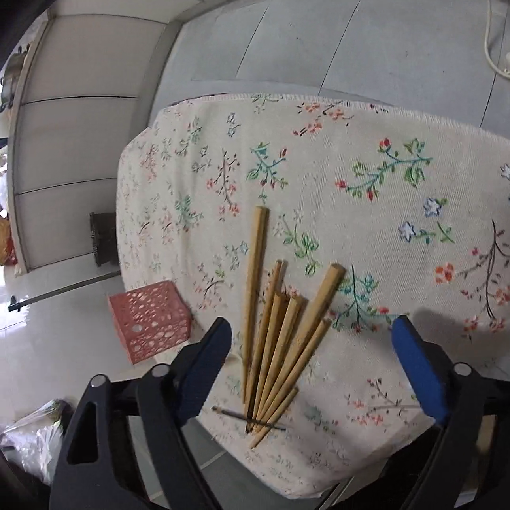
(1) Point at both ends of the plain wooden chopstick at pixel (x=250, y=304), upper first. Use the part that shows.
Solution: (x=262, y=206) and (x=244, y=402)
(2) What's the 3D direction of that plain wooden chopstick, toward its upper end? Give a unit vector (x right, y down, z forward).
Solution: (0.11, -0.91, -0.40)
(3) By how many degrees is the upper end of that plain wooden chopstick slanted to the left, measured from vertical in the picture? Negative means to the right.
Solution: -5
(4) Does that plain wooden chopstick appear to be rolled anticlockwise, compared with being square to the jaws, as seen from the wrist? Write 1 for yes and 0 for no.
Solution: 0
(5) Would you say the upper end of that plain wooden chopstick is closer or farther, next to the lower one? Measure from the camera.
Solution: closer
